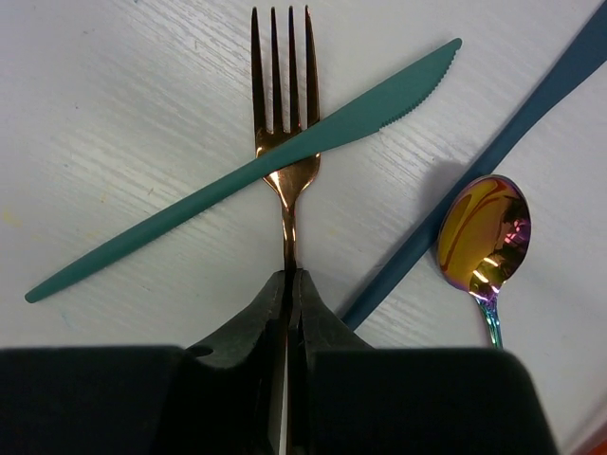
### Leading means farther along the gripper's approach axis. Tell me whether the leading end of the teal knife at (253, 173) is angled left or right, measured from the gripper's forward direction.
right

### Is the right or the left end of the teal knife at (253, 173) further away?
the left end

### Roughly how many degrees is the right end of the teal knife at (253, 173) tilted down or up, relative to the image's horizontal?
up by 28 deg

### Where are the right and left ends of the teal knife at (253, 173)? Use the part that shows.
(469, 59) and (24, 297)

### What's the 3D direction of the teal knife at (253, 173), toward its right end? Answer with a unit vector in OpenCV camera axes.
x=0.89, y=-0.45, z=-0.13

